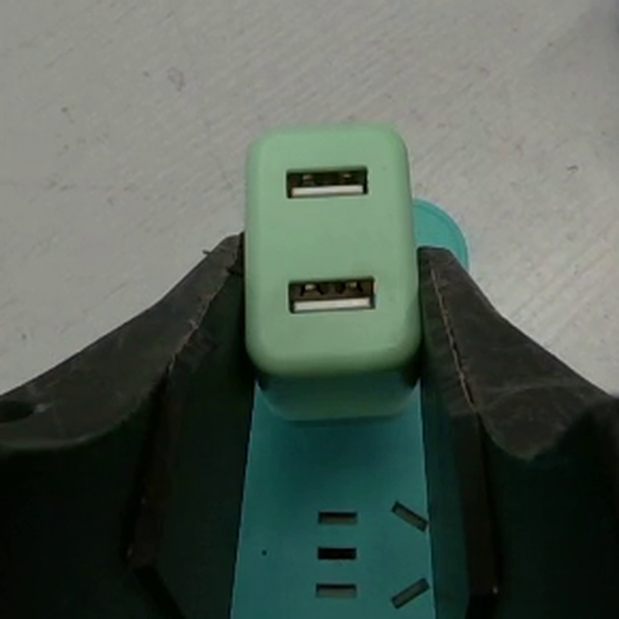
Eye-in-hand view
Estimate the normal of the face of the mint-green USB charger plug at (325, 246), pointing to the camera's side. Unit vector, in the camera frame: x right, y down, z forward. (-0.07, -0.30, -0.95)
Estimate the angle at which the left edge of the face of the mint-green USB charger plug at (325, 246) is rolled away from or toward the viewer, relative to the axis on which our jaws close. 1 deg toward the viewer
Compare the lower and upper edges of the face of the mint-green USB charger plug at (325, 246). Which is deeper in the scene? the upper edge
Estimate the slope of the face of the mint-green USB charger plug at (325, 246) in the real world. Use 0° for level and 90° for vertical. 3 deg
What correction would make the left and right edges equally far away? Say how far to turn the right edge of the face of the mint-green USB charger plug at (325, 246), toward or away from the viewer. turn it 3 deg away from the viewer
